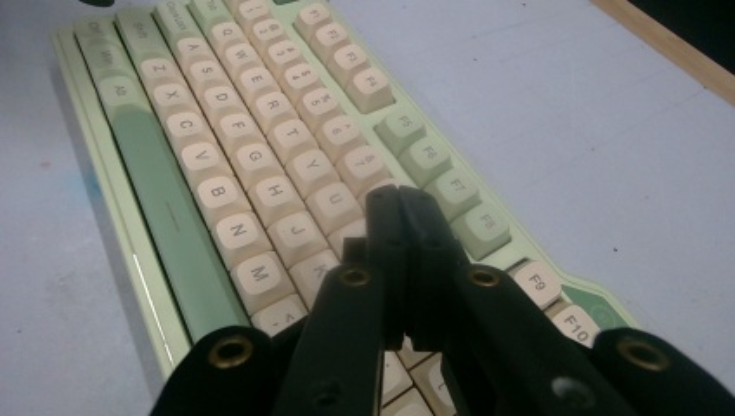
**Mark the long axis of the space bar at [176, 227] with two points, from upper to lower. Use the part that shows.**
[129, 107] and [220, 338]

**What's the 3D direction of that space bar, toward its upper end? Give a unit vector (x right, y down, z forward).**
x=-0.51, y=-0.77, z=0.39

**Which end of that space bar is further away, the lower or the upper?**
Upper.

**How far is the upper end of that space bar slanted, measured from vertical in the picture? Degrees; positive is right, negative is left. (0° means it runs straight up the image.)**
-22

